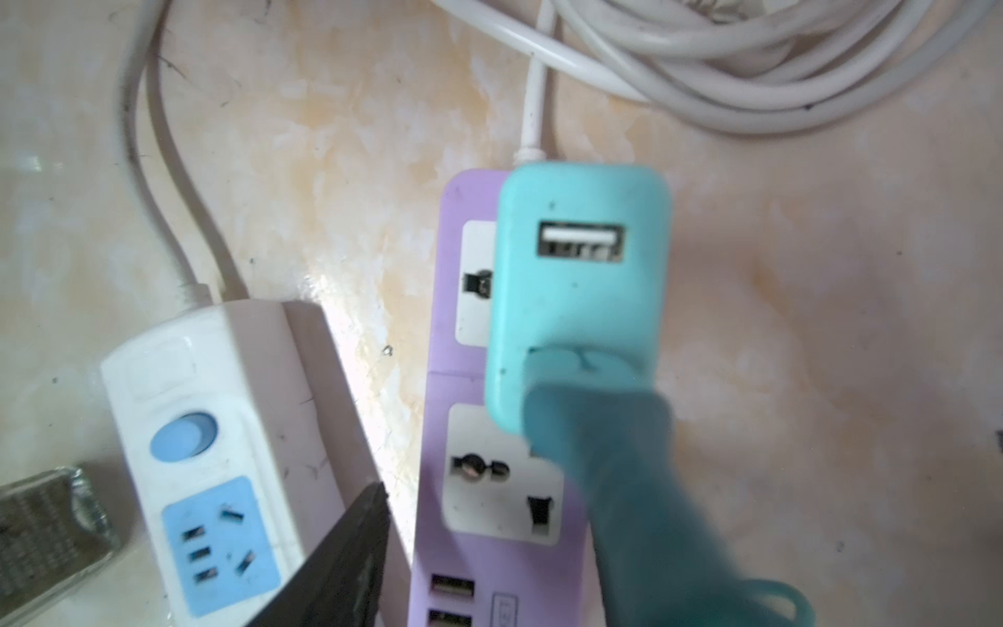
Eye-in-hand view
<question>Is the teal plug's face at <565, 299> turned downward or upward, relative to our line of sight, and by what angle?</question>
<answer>0 deg.</answer>
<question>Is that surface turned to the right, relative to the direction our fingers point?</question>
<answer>Nope.</answer>
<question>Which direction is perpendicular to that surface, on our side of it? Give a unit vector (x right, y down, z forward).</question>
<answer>x=-0.11, y=0.03, z=-0.99</answer>
